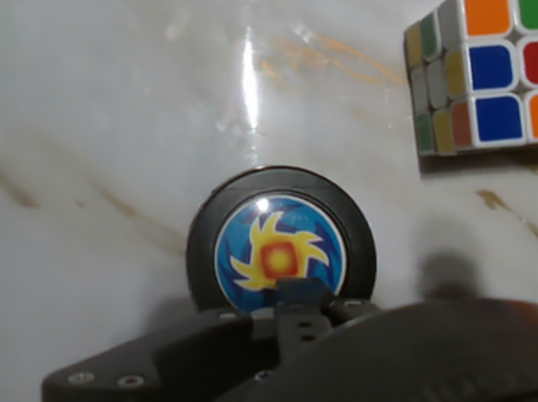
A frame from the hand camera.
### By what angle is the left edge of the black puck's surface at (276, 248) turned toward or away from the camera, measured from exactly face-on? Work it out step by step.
Normal (right, down, forward): [0.11, 0.01, -0.99]
Result: 7 degrees toward the camera

